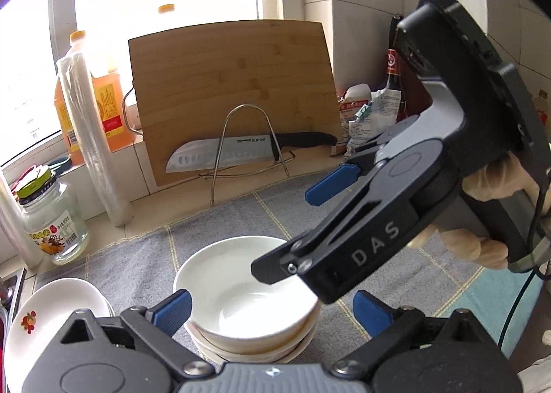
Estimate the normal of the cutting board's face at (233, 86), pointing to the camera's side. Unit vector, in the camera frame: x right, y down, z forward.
(0.41, 0.19, -0.89)

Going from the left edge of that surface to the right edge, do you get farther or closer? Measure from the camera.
Farther.

